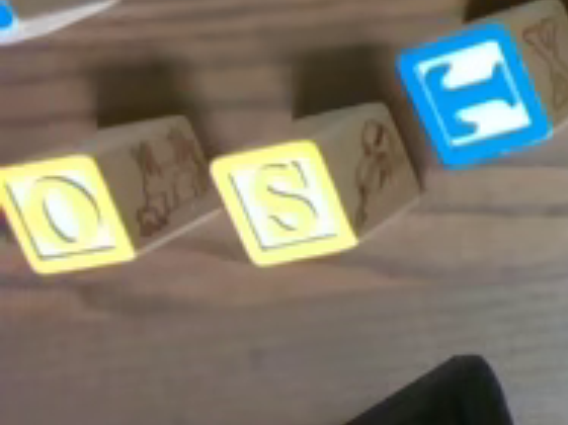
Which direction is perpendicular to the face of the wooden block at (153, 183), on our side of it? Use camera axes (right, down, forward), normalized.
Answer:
x=0.74, y=-0.10, z=-0.66
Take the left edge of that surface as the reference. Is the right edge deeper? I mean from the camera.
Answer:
yes
